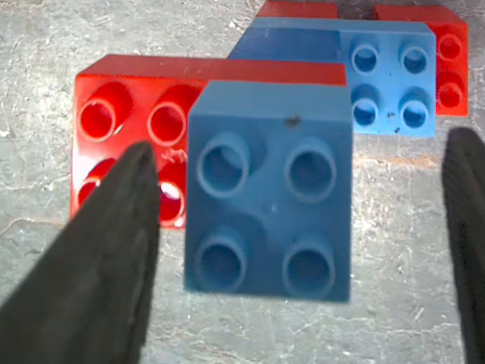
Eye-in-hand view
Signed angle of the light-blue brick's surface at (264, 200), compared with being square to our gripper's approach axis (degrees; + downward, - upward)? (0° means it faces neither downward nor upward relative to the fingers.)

-34

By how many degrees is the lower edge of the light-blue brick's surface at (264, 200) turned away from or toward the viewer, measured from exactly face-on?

21° away

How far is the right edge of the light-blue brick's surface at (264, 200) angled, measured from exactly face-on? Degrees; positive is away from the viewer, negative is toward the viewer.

-7

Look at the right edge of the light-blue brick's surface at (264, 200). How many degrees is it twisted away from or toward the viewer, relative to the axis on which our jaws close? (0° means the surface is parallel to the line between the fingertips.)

4° toward

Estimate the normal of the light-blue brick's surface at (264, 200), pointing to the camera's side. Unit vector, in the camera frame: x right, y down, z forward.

x=-0.16, y=0.34, z=-0.93

